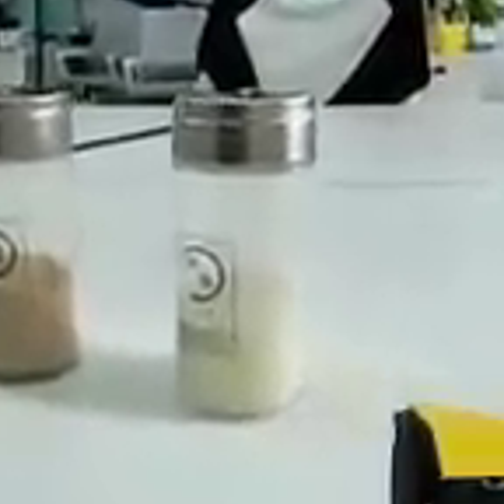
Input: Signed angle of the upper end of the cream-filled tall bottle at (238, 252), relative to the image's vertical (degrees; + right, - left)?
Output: 2
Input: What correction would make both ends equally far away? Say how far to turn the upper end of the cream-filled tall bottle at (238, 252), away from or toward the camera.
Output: turn it 15 degrees away from the camera
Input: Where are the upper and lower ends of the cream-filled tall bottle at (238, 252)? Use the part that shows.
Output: (241, 85) and (231, 417)
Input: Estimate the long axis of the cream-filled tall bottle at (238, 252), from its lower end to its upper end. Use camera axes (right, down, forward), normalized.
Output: [0.02, -0.97, -0.25]
